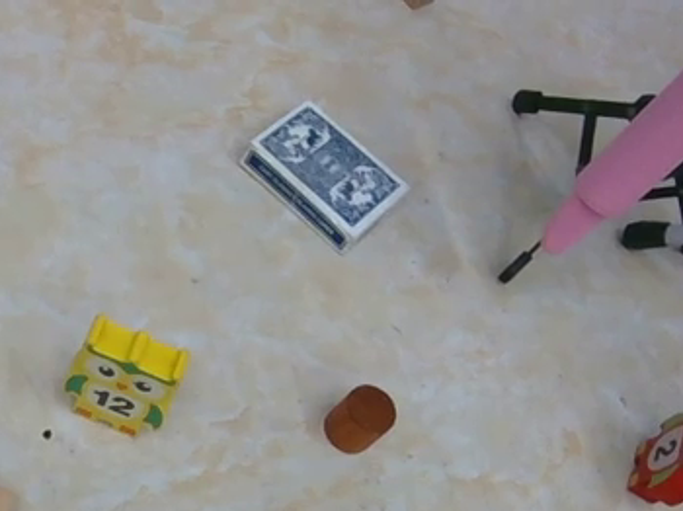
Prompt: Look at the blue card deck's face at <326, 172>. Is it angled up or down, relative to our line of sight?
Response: Up

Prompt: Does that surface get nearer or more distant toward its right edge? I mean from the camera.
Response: More distant

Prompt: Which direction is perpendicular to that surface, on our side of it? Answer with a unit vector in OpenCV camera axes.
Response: (0.40, -0.56, -0.72)

